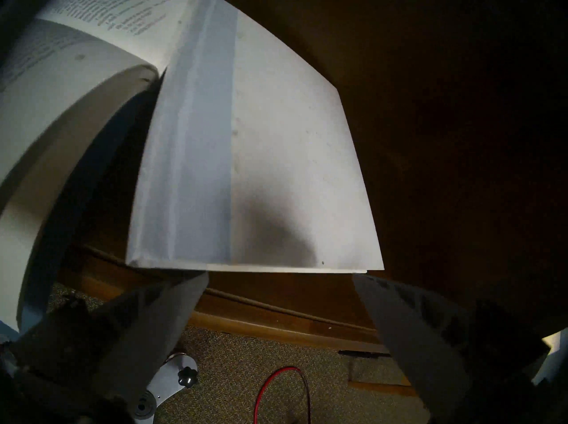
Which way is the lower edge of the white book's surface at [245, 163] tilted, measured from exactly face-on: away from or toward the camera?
toward the camera
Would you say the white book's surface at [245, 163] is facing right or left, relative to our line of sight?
right
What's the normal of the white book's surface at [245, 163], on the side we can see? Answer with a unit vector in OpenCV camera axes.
x=0.67, y=-0.32, z=-0.67
